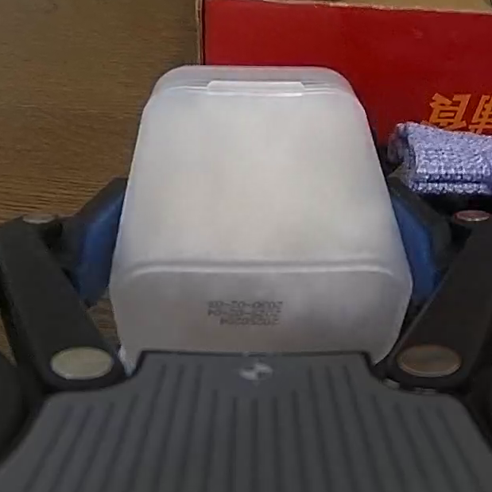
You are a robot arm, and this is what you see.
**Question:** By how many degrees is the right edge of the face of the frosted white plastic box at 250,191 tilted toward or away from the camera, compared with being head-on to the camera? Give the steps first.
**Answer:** Normal (right, down, forward): [-0.01, -0.64, -0.76]
Result: 0°

